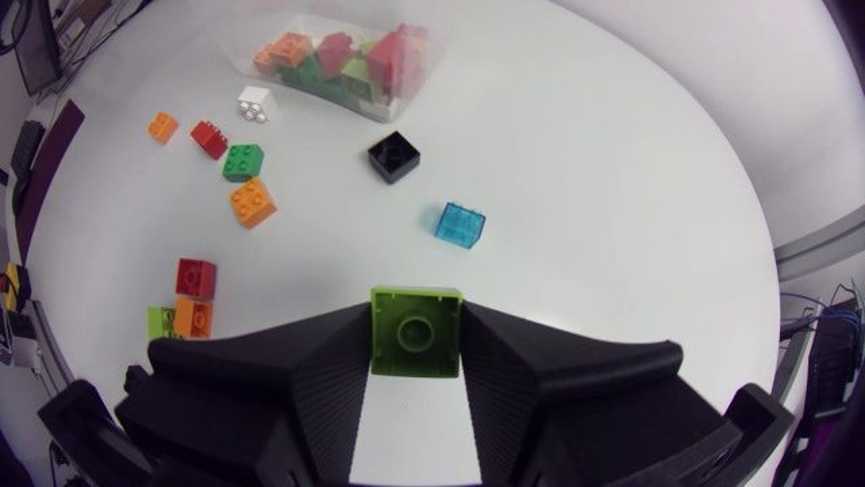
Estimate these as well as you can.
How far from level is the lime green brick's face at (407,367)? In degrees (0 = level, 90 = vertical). 19 degrees
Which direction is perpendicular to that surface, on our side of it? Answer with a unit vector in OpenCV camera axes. [0.00, 0.06, -1.00]
